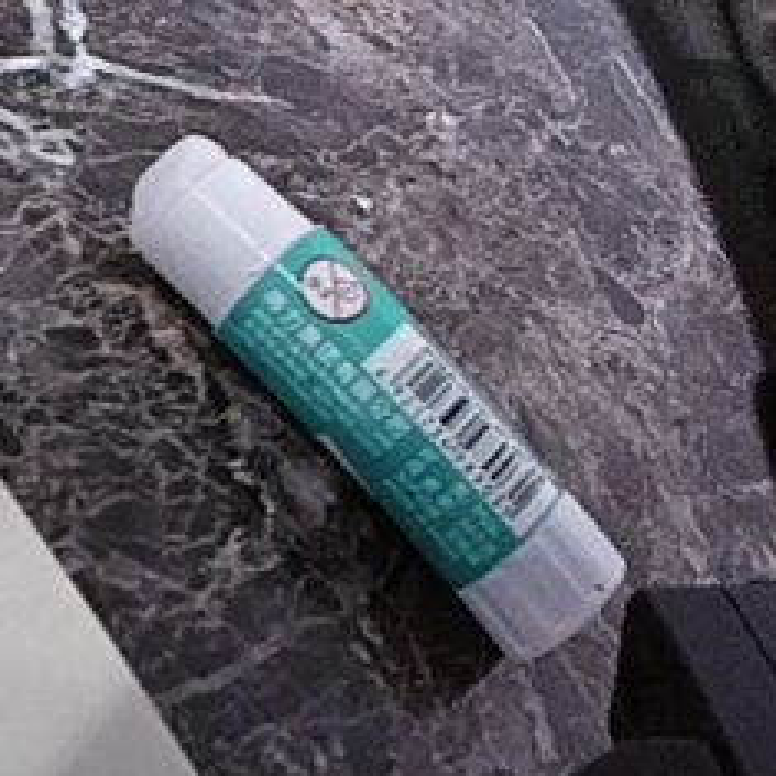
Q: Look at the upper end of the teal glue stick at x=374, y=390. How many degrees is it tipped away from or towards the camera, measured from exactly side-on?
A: 0 degrees
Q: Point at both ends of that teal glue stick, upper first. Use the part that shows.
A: x=152, y=167 and x=572, y=634
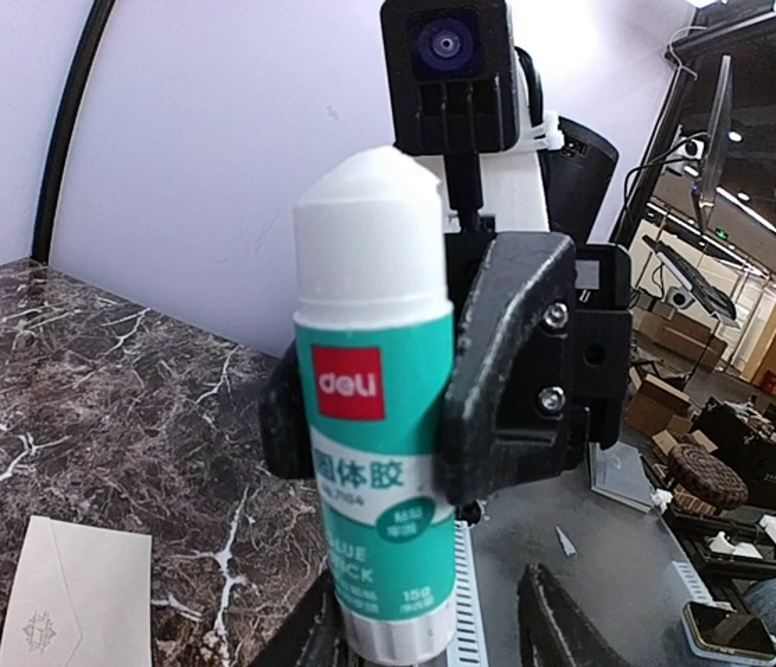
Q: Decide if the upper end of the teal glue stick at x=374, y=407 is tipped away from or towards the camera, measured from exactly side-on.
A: Towards the camera
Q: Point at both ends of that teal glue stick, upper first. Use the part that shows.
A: x=360, y=148 and x=399, y=665
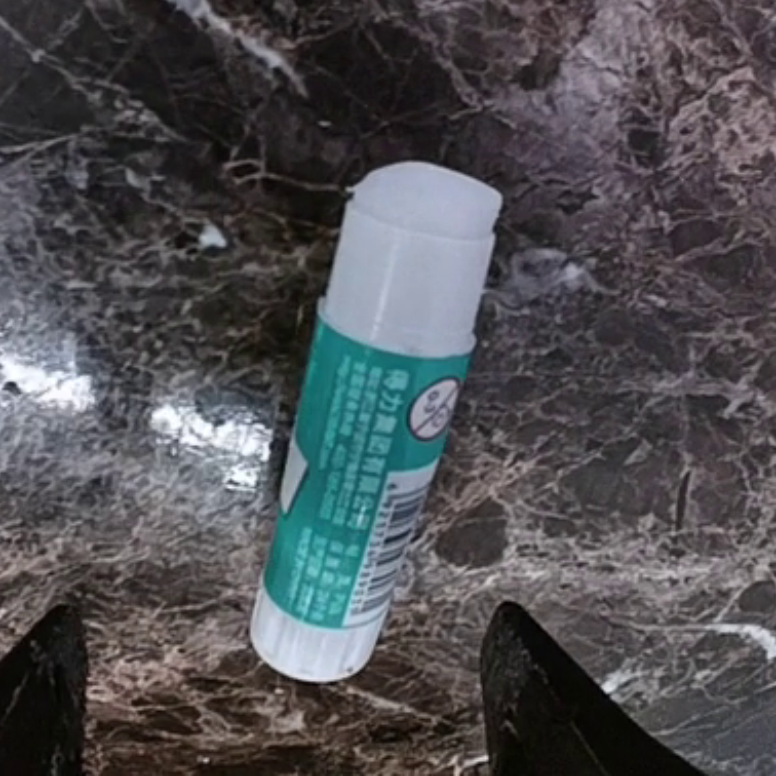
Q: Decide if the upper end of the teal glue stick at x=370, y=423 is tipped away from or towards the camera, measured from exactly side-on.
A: Towards the camera
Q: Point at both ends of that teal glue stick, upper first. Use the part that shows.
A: x=432, y=165 and x=298, y=678
